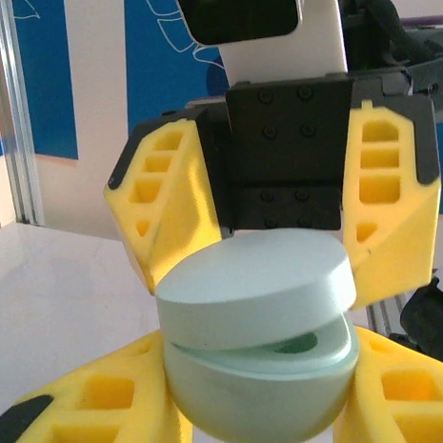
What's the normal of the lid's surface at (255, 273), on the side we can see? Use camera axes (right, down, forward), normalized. x=-0.20, y=-0.95, z=-0.24
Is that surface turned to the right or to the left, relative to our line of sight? To the left
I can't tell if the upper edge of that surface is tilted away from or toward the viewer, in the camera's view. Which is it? Away from the viewer
